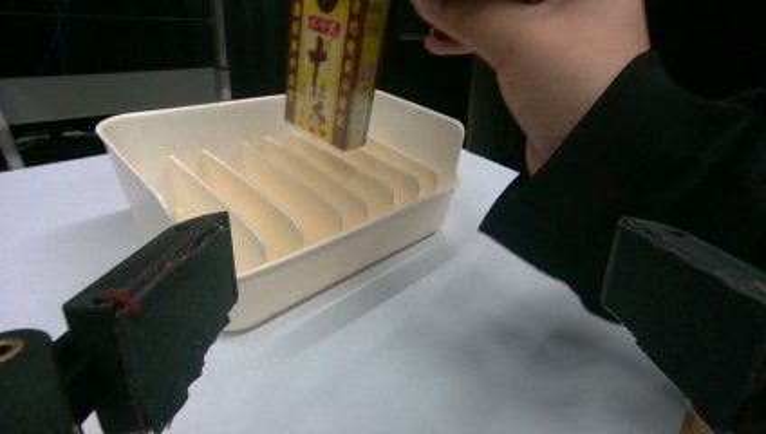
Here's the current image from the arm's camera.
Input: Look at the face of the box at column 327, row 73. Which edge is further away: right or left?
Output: The left edge.
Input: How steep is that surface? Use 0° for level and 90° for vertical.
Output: 85 degrees.
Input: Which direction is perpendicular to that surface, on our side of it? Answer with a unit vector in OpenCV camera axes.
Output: x=-0.62, y=0.28, z=-0.73
